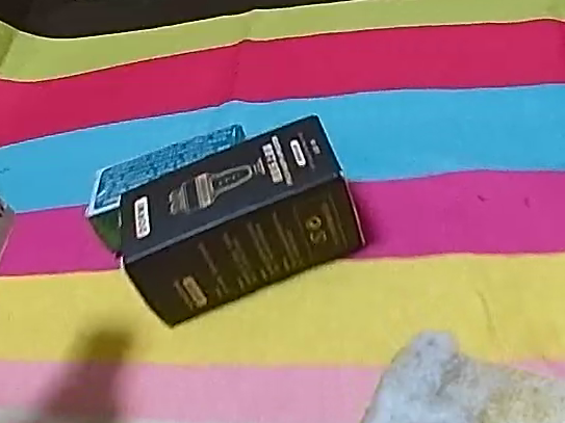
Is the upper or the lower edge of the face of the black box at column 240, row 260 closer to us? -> upper
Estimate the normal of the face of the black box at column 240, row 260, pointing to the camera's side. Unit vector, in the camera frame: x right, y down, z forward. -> [0.20, 0.62, -0.76]
